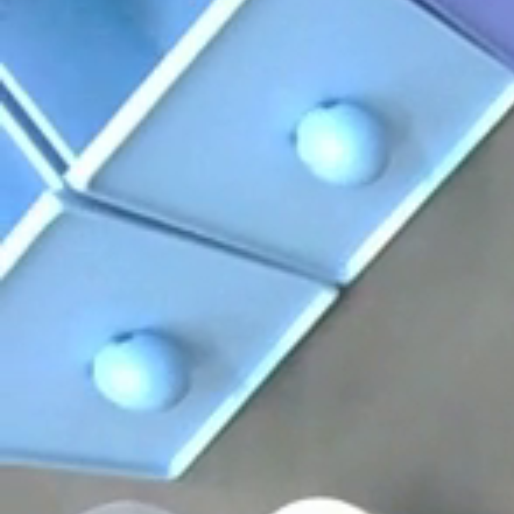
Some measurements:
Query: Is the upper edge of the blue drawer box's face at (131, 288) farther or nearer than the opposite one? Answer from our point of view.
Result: Nearer
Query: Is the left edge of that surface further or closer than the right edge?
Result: Closer
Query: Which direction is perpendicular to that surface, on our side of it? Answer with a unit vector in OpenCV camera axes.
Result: (0.45, 0.65, -0.61)
